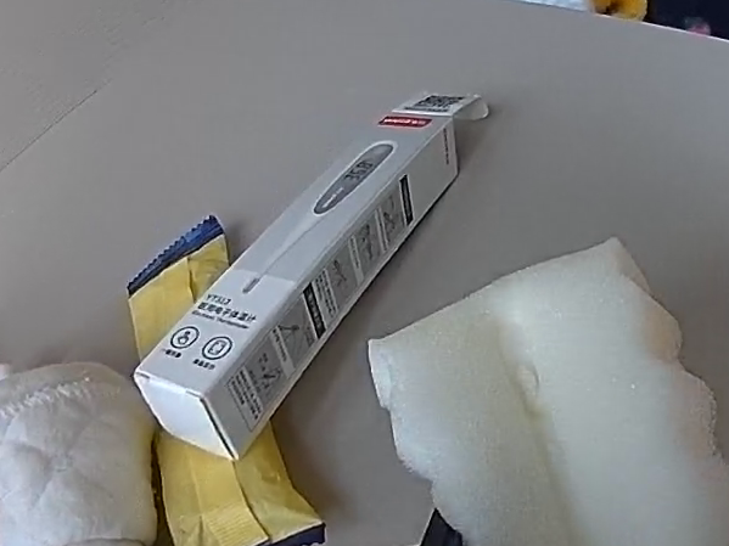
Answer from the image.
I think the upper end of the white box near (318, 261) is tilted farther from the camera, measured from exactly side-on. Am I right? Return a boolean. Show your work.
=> Ends: upper (475, 95); lower (172, 436)
Axis, lower to upper (right, down, forward): (0.50, -0.60, 0.62)
Result: true
